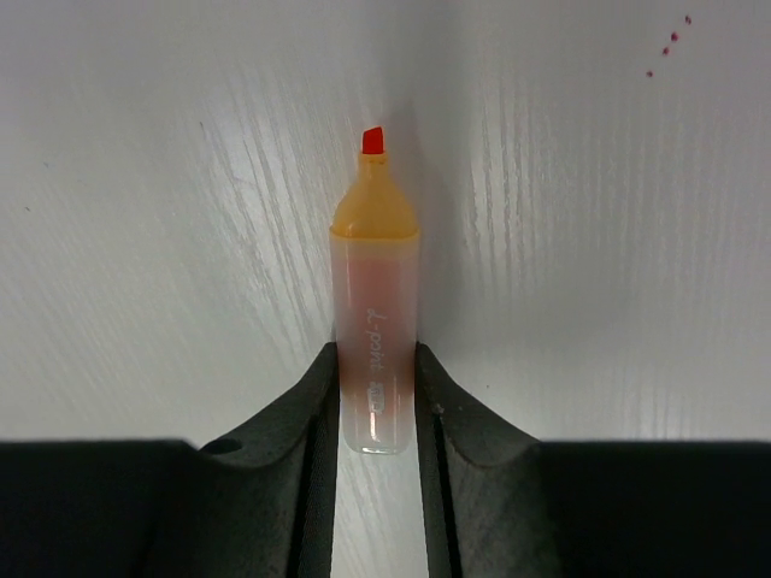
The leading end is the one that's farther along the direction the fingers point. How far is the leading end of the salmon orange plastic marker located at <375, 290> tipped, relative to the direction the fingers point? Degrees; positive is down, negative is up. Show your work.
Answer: Ends: upper <373, 128>; lower <377, 453>
Axis, lower to upper (right, down, forward): (0.00, -0.91, -0.42)
Fingers: (-0.01, -0.76, 0.65)
Result: -65
